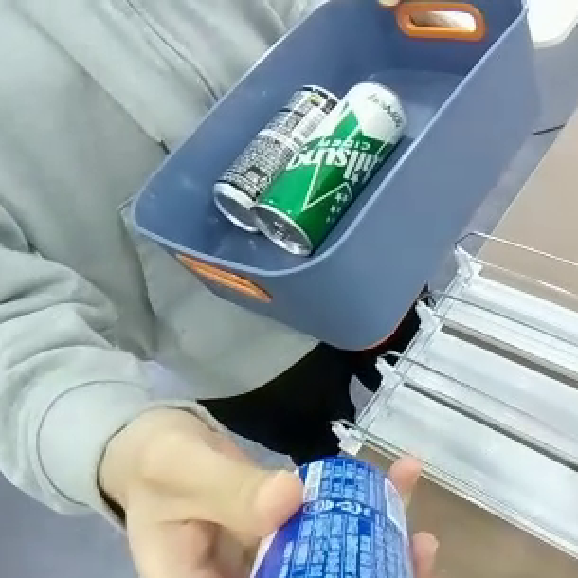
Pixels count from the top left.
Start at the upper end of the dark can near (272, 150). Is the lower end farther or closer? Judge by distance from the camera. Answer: closer
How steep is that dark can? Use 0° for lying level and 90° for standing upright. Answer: 1 degree
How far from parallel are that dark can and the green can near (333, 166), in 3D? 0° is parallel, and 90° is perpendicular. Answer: 2 degrees
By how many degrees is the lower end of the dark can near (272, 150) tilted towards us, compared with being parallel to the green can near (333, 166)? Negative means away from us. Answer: -1
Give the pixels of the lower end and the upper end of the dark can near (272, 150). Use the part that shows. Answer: (219, 213) and (326, 89)
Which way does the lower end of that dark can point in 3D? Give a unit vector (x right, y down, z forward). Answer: x=-0.58, y=0.77, z=-0.27
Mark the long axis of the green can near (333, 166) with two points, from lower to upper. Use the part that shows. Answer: (275, 242) and (391, 92)
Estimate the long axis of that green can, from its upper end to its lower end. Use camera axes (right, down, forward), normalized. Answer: x=-0.55, y=0.79, z=-0.28
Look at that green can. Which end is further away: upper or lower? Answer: upper
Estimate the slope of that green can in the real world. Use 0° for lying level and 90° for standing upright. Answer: 1 degree
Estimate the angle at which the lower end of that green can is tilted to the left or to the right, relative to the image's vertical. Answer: 38 degrees left
